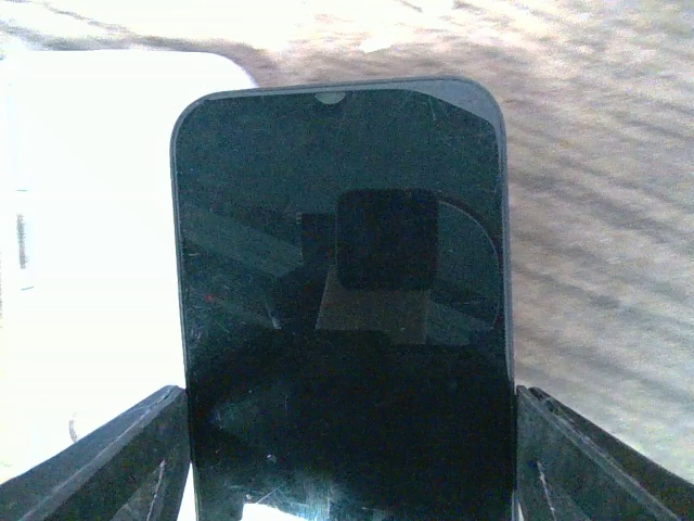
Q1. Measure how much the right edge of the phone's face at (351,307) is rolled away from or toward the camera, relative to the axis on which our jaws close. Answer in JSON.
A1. {"direction": "toward", "degrees": 4}

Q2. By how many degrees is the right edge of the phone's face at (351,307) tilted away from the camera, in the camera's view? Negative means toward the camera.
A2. -4

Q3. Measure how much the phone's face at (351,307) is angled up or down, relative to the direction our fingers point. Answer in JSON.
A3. {"direction": "up", "degrees": 22}

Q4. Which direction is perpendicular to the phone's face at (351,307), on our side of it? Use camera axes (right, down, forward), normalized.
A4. x=-0.07, y=0.05, z=-1.00

